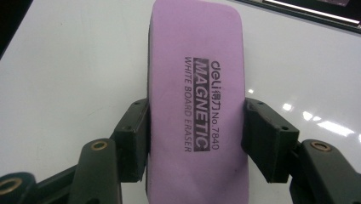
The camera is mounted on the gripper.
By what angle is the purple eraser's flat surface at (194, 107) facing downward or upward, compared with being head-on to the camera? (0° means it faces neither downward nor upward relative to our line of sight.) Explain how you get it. Normal (right, down, forward): [0.15, -0.06, -0.99]
Result: 2° upward
